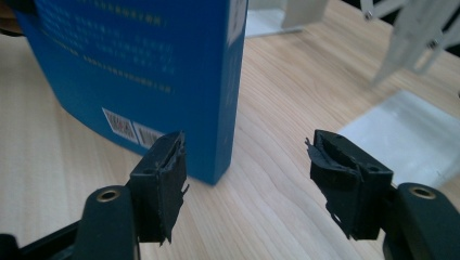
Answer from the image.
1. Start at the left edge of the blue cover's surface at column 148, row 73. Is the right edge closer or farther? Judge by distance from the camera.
Closer
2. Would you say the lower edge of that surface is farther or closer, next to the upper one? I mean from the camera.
Farther
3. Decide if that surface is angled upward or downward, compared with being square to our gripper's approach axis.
Down
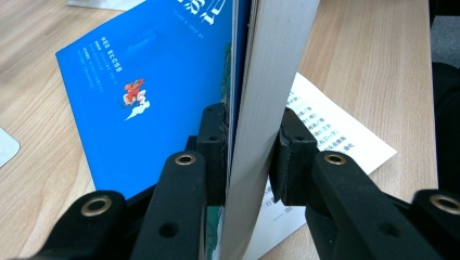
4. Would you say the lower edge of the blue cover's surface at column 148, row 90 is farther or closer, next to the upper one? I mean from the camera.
Closer
